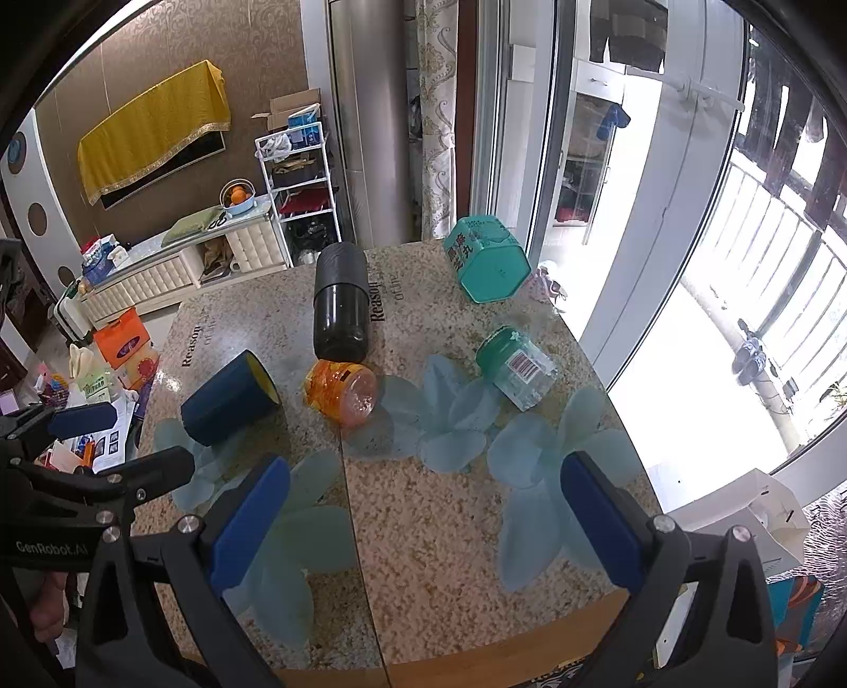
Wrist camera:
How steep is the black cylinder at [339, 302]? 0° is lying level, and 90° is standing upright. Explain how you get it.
Ends: upper [339, 242]; lower [341, 363]
Axis, lower to upper (right, down, forward): x=-0.16, y=-0.84, z=0.52
Up: x=-0.03, y=-0.64, z=-0.77
Result: 8°.
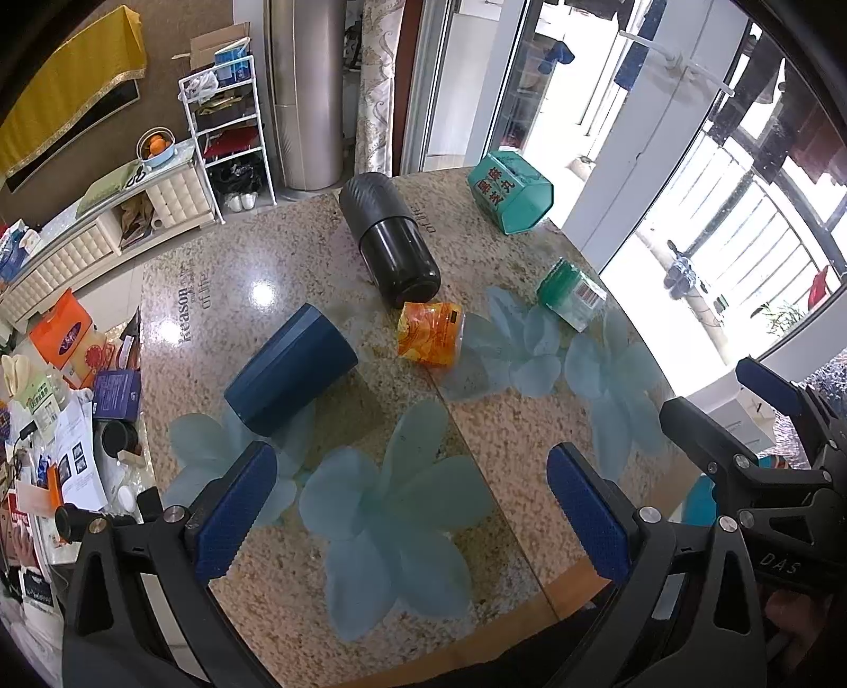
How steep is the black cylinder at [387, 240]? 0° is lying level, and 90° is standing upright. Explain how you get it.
Ends: upper [358, 174]; lower [417, 305]
Axis, lower to upper (right, down, forward): x=-0.38, y=-0.89, z=0.25
Up: x=0.14, y=-0.47, z=-0.87
Result: 8°.
